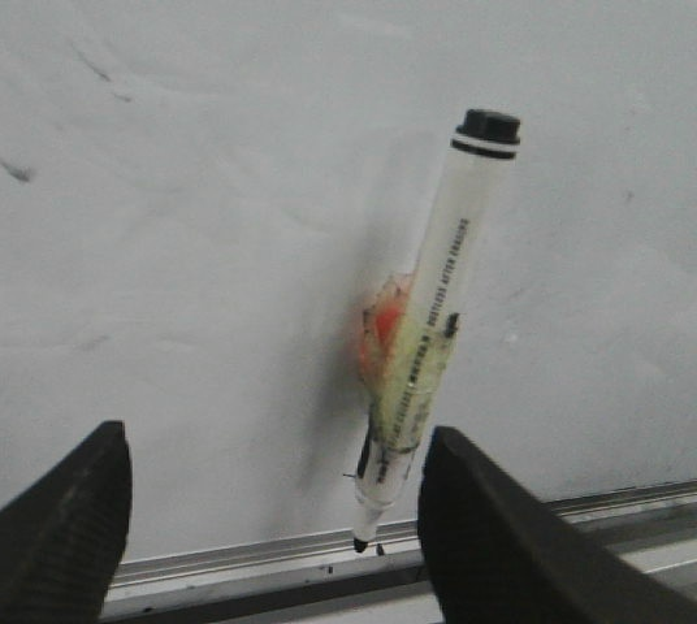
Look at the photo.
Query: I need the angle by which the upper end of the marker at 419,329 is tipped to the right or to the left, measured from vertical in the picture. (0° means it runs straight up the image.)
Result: Right by 16°.
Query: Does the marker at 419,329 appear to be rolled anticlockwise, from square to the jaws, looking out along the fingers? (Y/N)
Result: N
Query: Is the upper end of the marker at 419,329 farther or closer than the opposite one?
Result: Closer.
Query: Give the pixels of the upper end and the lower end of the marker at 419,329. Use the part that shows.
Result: 484,110 and 355,550
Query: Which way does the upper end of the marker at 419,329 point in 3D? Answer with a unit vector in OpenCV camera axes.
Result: x=0.22, y=-0.90, z=-0.36
